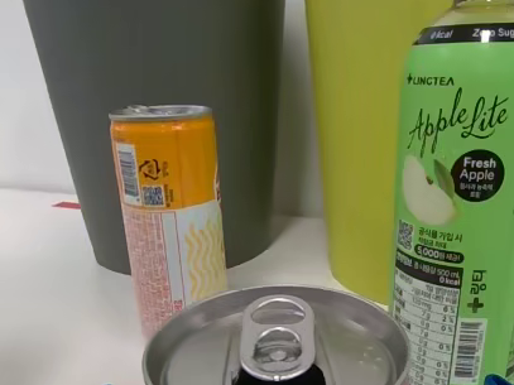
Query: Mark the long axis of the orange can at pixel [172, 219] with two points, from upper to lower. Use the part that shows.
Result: [162, 105] and [183, 330]
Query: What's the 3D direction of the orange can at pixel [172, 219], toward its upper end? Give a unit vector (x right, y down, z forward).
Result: (-0.02, -0.96, -0.27)
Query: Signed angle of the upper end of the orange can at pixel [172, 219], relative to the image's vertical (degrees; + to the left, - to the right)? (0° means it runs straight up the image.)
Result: 5
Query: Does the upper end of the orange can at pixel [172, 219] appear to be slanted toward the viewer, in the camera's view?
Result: yes
